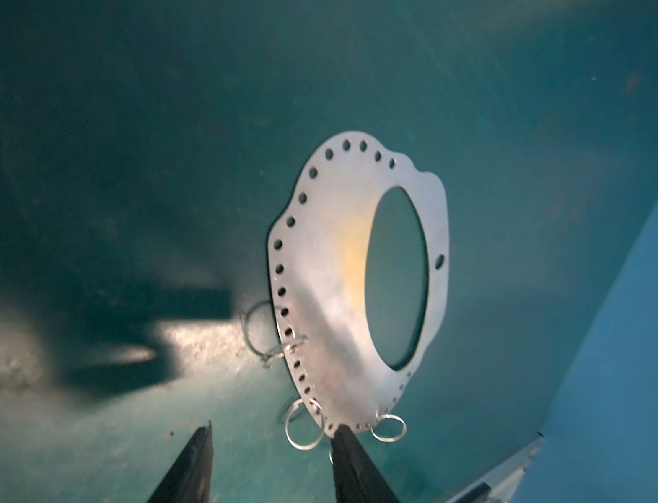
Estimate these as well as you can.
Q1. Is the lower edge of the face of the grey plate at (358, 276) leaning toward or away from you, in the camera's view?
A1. away from me

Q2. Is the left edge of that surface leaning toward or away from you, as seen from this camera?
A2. toward me

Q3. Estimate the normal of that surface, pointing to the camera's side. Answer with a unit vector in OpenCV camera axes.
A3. [0.64, 0.27, -0.72]

